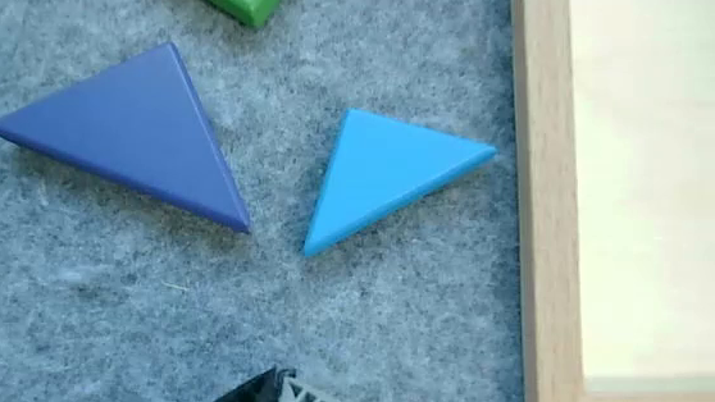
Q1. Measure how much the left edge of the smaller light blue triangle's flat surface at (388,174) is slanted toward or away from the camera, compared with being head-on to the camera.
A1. 5 deg toward.

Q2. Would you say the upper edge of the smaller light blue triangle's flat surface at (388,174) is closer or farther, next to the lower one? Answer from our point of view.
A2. Farther.

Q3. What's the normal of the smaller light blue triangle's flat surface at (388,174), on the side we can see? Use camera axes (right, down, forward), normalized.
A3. x=0.03, y=-0.21, z=-0.98

